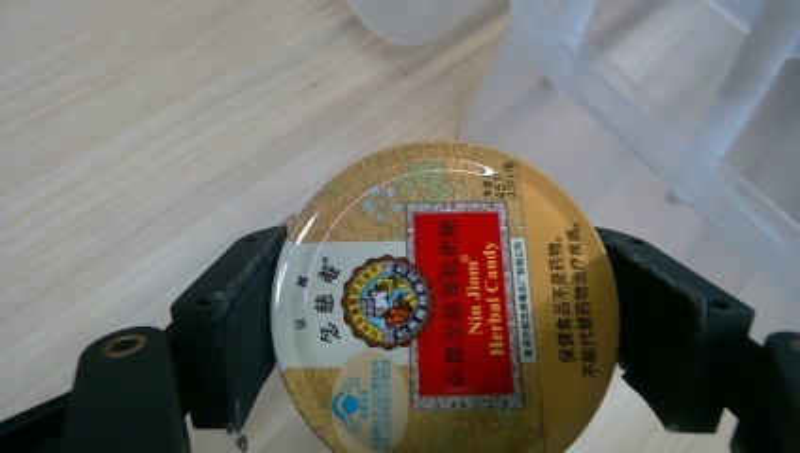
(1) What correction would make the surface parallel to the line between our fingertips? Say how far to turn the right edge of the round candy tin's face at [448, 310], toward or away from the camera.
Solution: 0 degrees.
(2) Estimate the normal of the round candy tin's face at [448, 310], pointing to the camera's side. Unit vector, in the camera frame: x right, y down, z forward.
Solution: [0.00, -0.21, -0.98]
